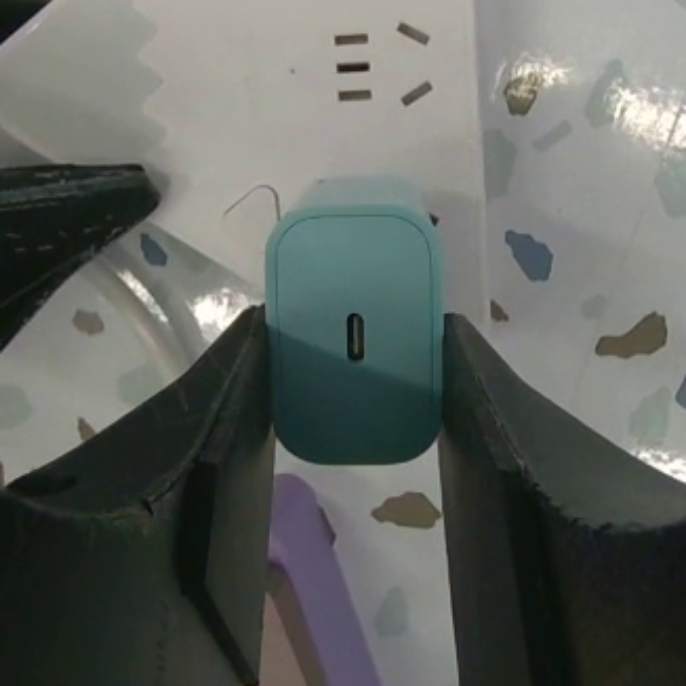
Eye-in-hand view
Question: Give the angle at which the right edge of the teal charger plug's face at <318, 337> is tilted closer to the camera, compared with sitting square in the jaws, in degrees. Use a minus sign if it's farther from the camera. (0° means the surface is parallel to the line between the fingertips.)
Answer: 1

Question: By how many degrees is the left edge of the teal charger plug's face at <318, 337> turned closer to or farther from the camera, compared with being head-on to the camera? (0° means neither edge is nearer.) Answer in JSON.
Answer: {"direction": "farther", "degrees": 4}

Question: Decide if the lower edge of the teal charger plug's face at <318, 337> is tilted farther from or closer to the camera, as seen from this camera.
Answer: farther

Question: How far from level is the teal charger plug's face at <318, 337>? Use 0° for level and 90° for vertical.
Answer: 12°

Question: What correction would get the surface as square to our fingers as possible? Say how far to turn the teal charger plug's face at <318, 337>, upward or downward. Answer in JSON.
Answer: {"turn": "down", "degrees": 42}

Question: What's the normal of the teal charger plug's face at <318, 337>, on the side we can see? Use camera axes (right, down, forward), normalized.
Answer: (-0.04, 0.28, -0.96)

